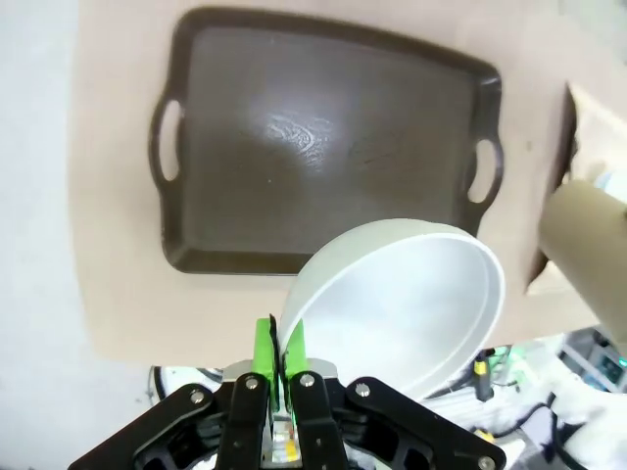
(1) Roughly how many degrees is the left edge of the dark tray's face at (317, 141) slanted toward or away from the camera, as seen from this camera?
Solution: 13 degrees toward
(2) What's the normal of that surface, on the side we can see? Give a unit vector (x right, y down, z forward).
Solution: (0.21, 0.32, -0.92)
